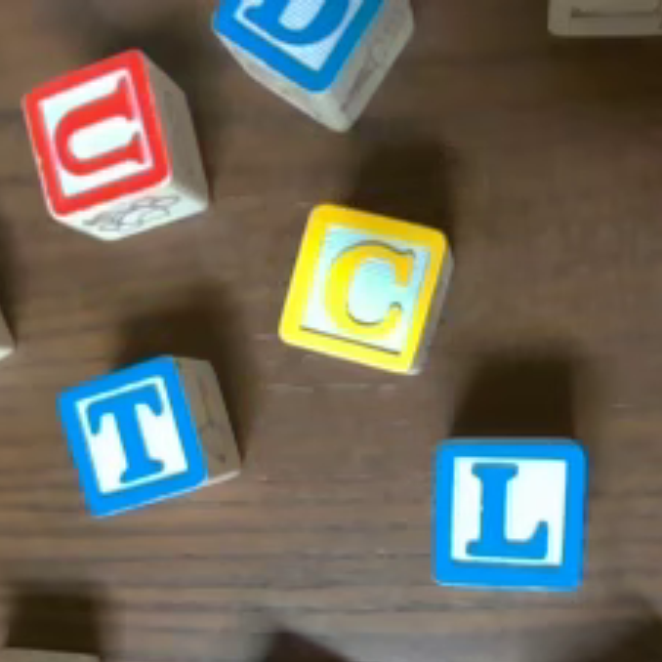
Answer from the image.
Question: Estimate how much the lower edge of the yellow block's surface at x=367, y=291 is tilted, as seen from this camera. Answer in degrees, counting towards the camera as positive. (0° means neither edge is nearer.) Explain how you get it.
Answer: Normal (right, down, forward): [-0.18, -0.06, -0.98]
Result: 6

